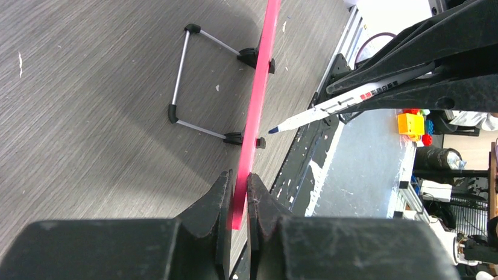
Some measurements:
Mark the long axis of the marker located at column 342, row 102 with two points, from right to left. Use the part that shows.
column 434, row 64 and column 268, row 133
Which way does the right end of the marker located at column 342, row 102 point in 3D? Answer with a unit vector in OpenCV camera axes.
[0.92, -0.38, 0.05]
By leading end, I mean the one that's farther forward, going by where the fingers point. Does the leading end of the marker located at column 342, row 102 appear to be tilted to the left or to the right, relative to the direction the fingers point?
Right.
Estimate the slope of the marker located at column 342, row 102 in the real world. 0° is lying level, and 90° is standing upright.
37°.
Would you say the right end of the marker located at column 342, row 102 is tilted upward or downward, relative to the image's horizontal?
Up.
